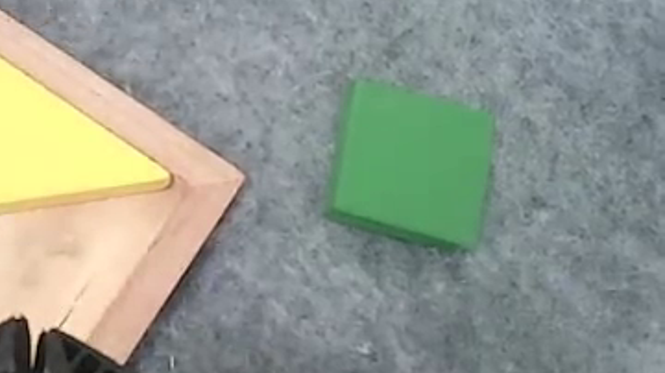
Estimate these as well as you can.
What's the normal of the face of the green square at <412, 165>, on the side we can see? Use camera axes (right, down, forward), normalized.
[0.33, -0.31, -0.89]
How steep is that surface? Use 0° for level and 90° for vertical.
2°.
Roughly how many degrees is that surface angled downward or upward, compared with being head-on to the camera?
Upward by 21°.
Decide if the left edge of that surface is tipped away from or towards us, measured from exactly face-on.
Towards us.
